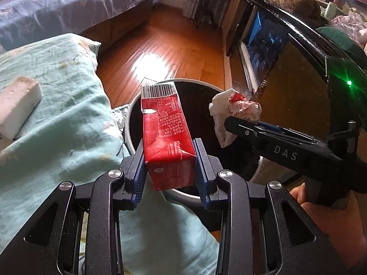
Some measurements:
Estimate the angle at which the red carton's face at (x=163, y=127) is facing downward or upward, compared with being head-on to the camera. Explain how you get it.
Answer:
Normal (right, down, forward): x=-0.01, y=-0.57, z=-0.82
Result: 38° up
